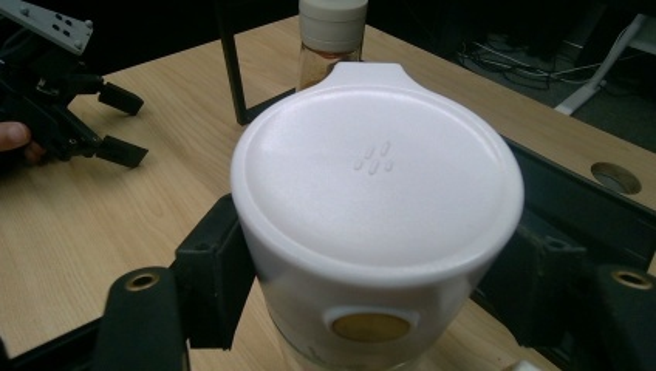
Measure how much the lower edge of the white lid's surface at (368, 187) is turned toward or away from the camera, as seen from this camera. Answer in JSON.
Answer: {"direction": "toward", "degrees": 38}
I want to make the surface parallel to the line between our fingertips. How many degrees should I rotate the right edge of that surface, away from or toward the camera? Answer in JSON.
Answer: {"turn": "away", "degrees": 1}
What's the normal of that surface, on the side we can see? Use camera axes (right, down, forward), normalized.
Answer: (-0.01, -0.62, -0.79)
